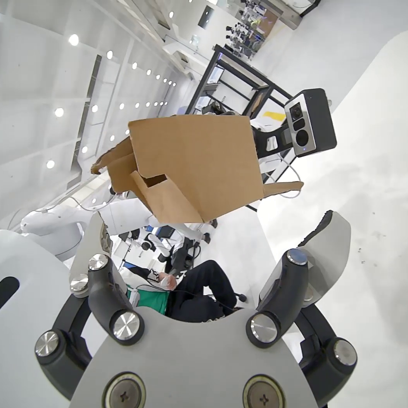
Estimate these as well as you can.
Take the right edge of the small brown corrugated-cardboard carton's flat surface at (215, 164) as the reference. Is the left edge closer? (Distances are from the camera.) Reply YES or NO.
YES
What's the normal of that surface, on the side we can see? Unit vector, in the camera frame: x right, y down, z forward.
(0.57, -0.02, -0.82)
